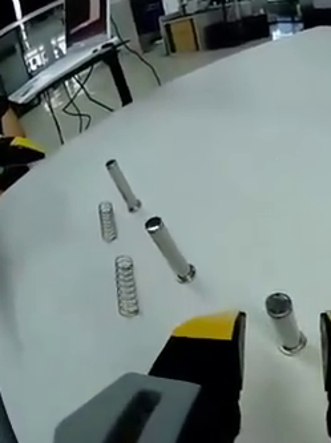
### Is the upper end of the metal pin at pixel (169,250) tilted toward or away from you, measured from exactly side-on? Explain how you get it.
Ends: upper (150,218); lower (190,281)
Axis, lower to upper (right, down, forward): x=-0.39, y=-0.68, z=-0.62
Result: Toward.

